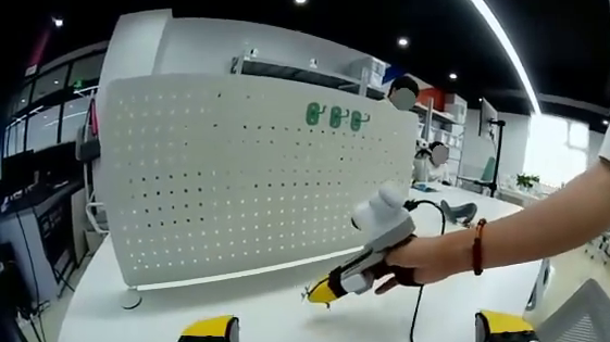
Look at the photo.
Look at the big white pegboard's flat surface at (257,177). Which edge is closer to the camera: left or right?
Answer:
The left edge
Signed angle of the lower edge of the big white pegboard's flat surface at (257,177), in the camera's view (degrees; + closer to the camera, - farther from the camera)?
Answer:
-10
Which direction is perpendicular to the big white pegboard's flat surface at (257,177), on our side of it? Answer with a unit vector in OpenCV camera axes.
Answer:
(0.43, 0.15, -0.89)
